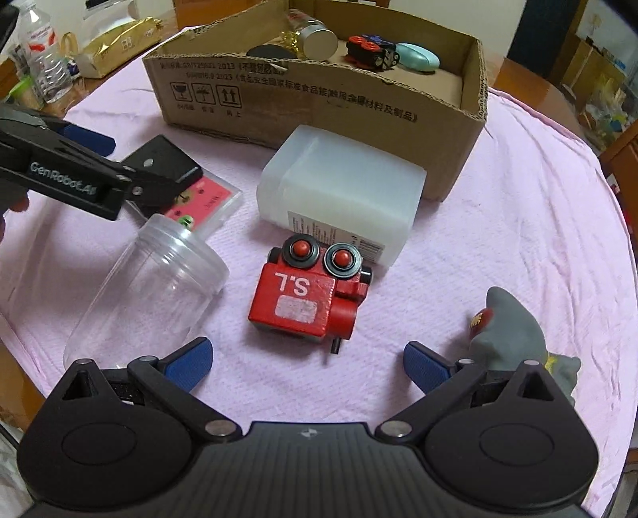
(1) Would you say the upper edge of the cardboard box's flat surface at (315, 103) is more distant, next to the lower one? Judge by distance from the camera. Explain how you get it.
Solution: Normal (right, down, forward): [-0.41, 0.79, -0.46]
Result: No.
